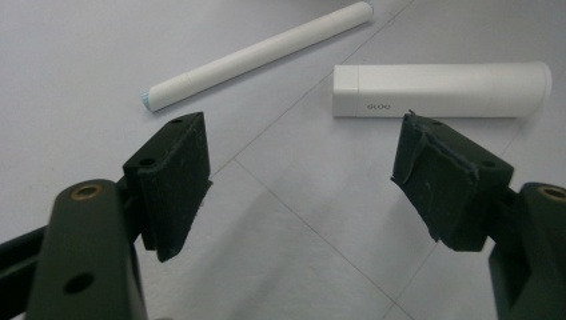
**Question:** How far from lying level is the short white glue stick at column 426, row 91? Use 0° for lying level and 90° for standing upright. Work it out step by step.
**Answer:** Ends: right column 550, row 90; left column 332, row 91
Axis, left to right (right, down, forward): x=0.98, y=0.03, z=-0.18
Up: x=-0.12, y=-0.49, z=-0.87
Result: 1°

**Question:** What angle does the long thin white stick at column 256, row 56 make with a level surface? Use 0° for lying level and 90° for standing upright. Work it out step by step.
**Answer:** Ends: right column 372, row 8; left column 144, row 102
Axis, left to right (right, down, forward): x=0.90, y=-0.42, z=0.10
Up: x=-0.12, y=-0.49, z=-0.87
Result: 0°

